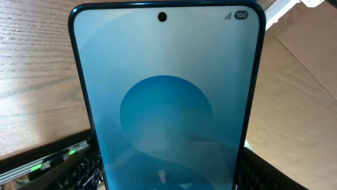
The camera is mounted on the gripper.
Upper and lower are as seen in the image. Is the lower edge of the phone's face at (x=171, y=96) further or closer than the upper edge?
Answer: further
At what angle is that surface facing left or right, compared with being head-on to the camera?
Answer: left by 1°
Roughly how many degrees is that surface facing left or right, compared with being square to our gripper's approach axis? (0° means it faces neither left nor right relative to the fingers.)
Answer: left by 2°
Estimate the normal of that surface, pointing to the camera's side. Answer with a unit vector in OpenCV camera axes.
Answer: (-0.04, 0.38, -0.92)
